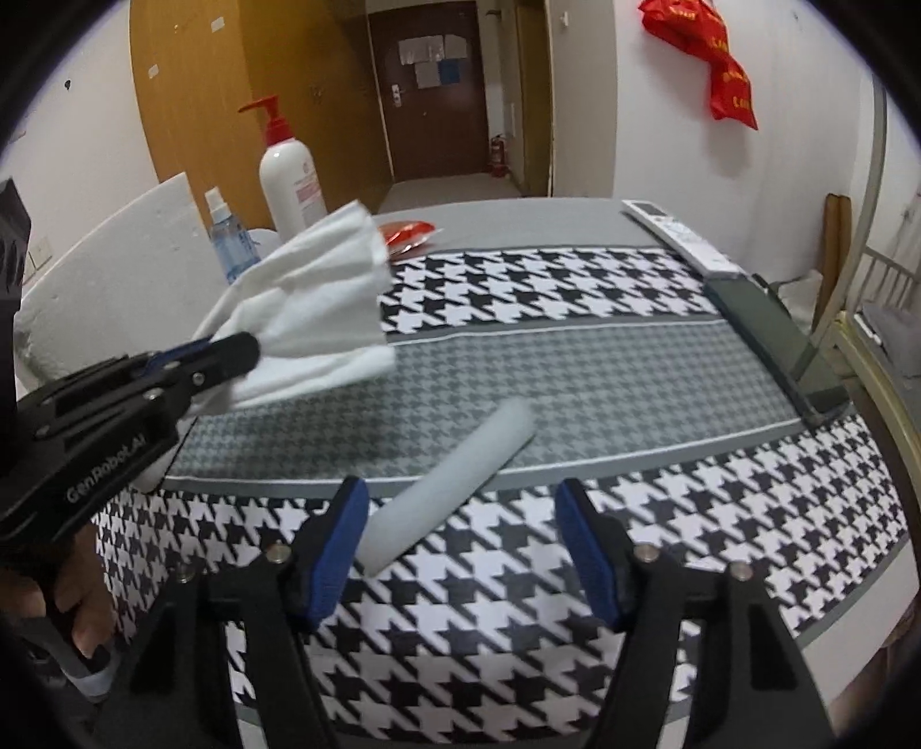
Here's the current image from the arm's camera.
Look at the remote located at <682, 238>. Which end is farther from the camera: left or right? left
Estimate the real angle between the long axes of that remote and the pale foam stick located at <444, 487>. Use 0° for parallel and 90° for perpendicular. 54°
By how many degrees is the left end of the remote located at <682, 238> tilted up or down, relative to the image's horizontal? up by 38°
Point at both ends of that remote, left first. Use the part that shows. <624, 198> and <736, 284>
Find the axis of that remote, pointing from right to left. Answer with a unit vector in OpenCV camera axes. [-0.14, -0.70, 0.70]
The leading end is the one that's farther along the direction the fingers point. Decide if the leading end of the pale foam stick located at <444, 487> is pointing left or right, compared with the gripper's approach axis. right
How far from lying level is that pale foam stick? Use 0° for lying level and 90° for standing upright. 1°
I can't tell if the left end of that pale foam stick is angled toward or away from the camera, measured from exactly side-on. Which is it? toward
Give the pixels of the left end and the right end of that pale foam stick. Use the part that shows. <355, 564> and <531, 406>
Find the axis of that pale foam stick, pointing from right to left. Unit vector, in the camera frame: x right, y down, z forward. [-0.71, 0.56, -0.43]
